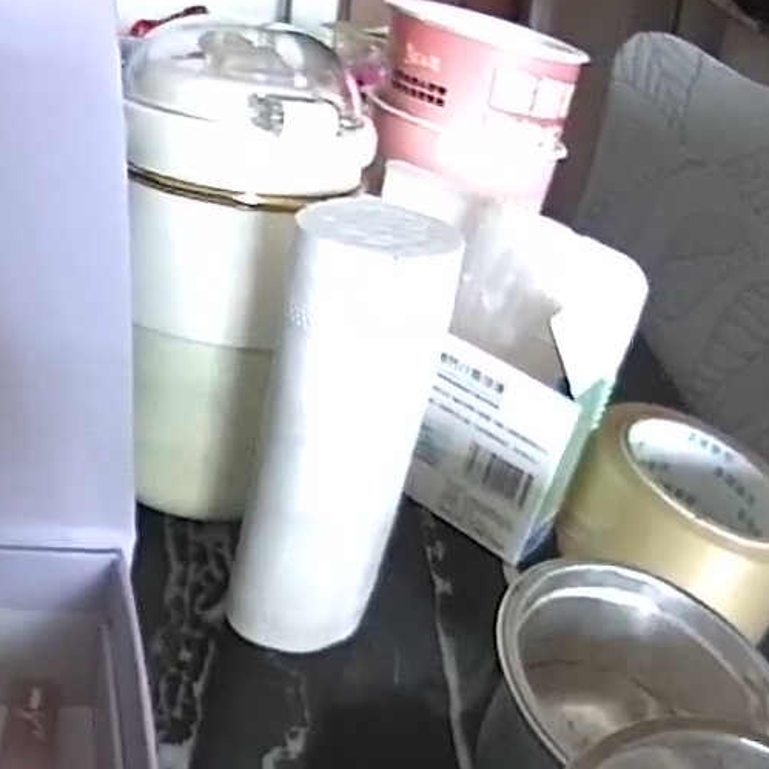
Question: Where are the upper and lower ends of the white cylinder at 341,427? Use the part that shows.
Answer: 386,202 and 283,651

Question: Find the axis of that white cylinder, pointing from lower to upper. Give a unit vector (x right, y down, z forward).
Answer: (0.23, -0.86, -0.45)

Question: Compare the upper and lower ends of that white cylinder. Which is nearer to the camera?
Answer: the upper end

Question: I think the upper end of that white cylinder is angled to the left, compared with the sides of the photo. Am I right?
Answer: no

